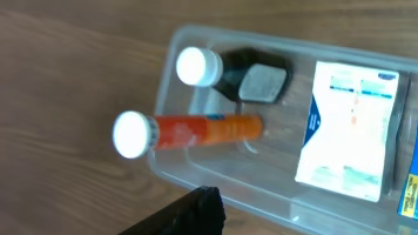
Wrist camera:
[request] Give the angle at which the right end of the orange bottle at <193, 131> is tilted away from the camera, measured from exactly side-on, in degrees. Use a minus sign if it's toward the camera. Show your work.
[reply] Ends: right <262, 125>; left <113, 138>
Axis, left to right (right, down, forward): x=0.72, y=-0.02, z=0.69
Result: 43
